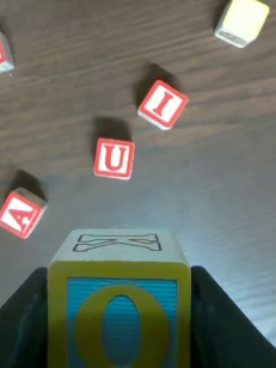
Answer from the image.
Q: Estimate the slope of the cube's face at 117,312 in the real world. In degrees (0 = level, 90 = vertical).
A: 4 degrees.
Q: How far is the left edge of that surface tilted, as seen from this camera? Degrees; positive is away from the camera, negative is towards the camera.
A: 3
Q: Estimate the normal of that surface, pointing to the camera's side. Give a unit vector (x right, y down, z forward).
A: [0.01, 0.06, -1.00]
